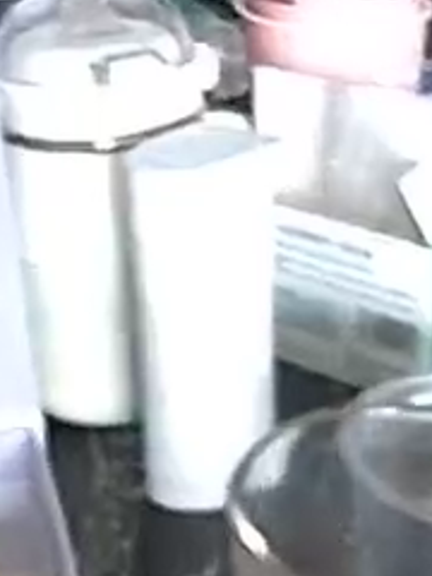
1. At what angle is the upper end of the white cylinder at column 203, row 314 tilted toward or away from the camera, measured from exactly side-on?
27° toward
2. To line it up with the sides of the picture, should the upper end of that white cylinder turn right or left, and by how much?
0°
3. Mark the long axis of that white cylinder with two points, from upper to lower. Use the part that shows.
column 202, row 115 and column 202, row 512
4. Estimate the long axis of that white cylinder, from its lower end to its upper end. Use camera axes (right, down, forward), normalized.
(0.01, -0.90, -0.43)
